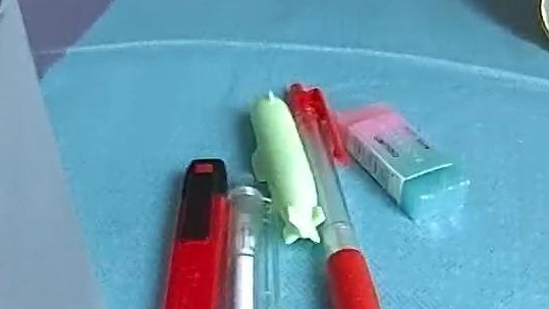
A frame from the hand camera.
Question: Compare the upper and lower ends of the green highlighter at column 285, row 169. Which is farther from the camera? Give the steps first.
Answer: Ends: upper column 265, row 94; lower column 305, row 244
Axis, lower to upper (right, down, forward): [-0.17, -0.71, 0.68]
Result: the upper end

